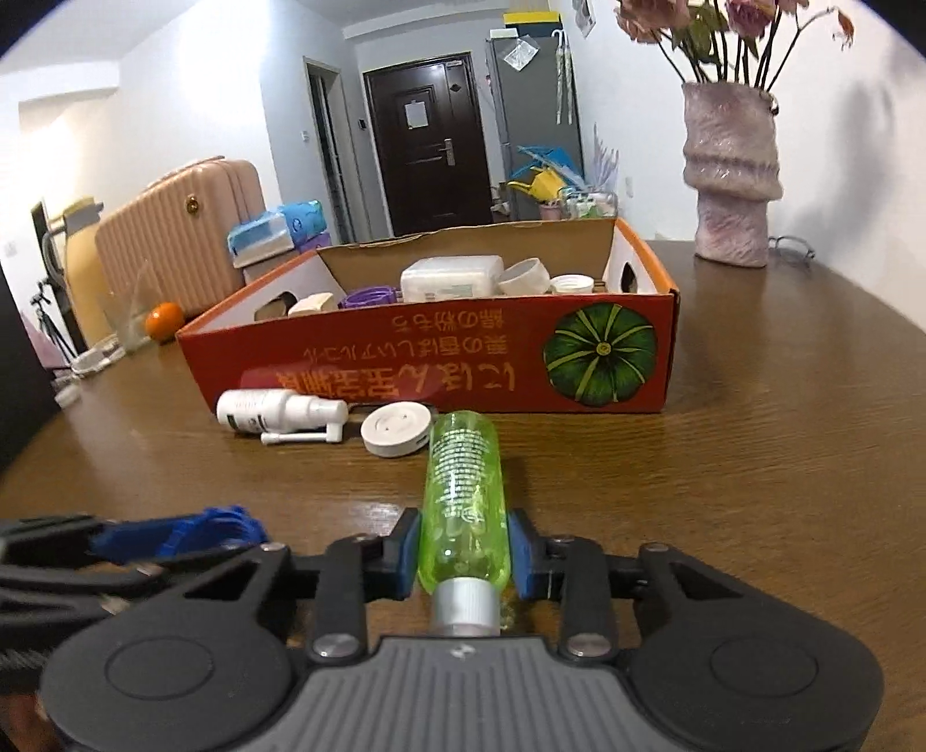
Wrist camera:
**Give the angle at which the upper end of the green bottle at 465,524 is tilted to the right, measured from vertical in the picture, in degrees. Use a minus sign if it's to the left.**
-2

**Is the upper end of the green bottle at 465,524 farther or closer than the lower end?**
farther

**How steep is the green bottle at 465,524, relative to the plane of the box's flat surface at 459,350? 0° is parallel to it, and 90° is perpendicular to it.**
77°

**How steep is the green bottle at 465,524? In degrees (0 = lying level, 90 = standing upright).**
0°

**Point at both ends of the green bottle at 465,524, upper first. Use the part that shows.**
462,411 and 468,636

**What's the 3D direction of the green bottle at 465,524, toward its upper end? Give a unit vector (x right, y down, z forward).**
x=-0.01, y=-0.49, z=0.87

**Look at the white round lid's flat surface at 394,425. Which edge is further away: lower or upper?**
upper

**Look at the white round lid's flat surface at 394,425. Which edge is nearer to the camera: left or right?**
right

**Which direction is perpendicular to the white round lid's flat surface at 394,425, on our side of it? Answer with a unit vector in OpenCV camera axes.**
x=-0.16, y=-0.83, z=-0.54

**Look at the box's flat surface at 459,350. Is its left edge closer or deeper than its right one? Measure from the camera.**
deeper

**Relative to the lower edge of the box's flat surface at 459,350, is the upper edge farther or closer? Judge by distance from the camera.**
closer

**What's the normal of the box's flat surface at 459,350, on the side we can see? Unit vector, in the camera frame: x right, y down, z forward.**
x=-0.20, y=0.53, z=-0.83

